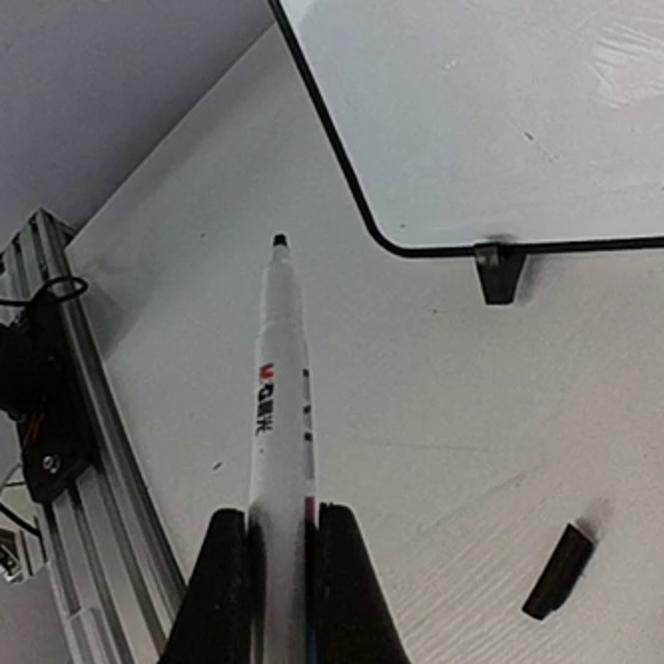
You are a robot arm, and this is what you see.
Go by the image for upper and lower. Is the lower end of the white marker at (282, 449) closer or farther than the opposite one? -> Closer.
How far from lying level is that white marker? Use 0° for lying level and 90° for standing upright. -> 18 degrees.
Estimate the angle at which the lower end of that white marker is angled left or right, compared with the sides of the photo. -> Left by 1 degree.
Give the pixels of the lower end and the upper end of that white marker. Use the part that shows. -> (279, 663) and (286, 236)
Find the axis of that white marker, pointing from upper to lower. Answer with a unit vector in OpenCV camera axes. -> x=0.05, y=0.63, z=-0.78
